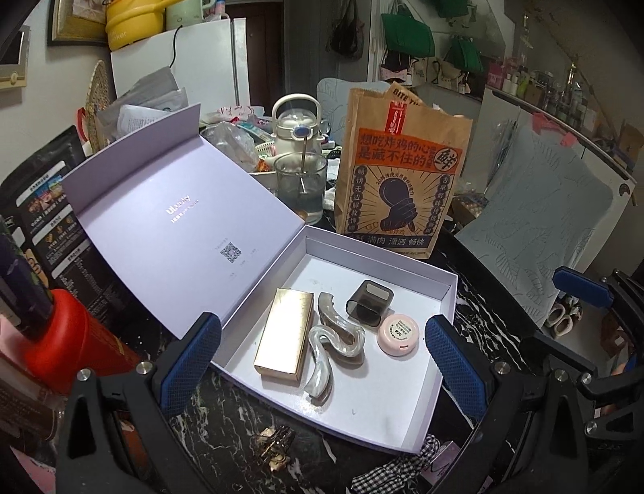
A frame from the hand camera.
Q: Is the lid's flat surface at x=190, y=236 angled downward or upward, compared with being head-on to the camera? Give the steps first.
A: Normal (right, down, forward): x=0.48, y=-0.44, z=-0.76
Result: upward
